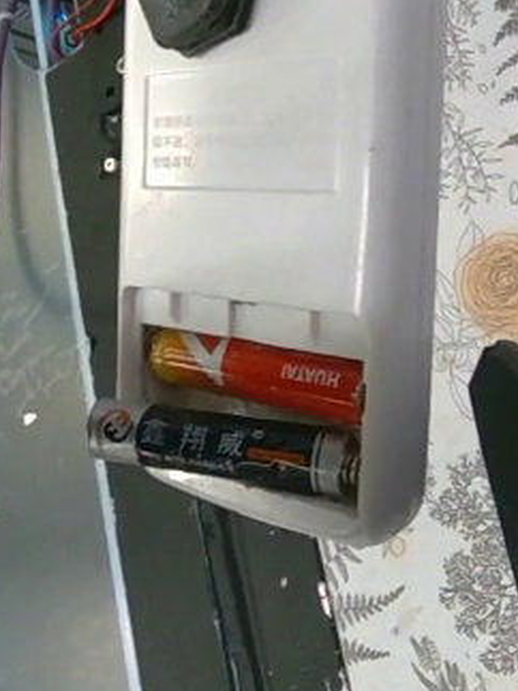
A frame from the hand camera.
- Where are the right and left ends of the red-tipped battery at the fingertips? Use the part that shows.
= (365, 396) and (147, 351)
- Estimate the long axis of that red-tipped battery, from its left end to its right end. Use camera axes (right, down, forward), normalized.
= x=0.79, y=0.14, z=-0.59
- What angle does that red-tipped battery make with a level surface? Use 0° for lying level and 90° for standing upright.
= 1 deg
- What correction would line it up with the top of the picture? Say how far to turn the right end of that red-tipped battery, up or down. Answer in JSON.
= {"turn": "up", "degrees": 12}
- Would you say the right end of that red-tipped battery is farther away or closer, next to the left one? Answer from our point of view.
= Closer
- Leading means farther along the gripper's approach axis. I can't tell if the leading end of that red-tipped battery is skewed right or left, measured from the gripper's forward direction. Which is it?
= Left
